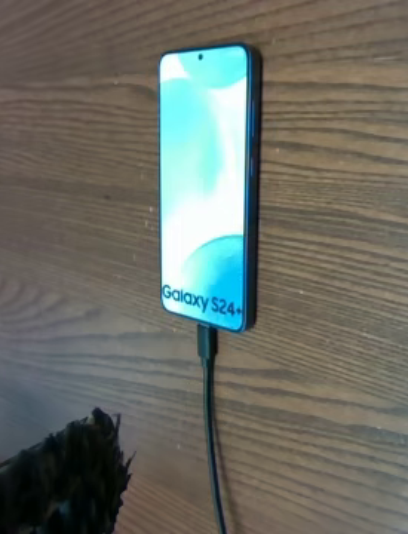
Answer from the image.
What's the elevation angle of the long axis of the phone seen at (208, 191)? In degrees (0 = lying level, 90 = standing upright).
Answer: 0°.
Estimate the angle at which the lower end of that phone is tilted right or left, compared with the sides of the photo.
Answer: 2° left.
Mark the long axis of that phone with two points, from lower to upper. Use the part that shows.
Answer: (205, 332) and (213, 40)
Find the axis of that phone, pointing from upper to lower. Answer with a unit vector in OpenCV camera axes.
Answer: (-0.02, 0.98, 0.20)
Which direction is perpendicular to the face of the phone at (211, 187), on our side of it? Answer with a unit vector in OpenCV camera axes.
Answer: (-0.75, 0.12, -0.65)
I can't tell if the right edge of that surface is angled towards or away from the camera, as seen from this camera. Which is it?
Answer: Towards.
